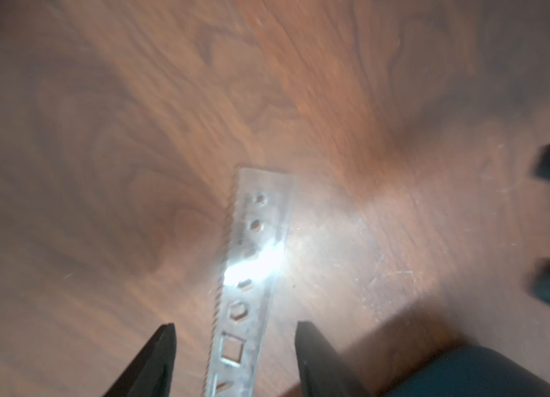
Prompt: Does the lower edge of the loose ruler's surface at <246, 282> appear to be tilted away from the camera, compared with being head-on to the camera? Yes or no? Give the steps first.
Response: Normal (right, down, forward): x=0.29, y=0.24, z=-0.93
Result: Yes.

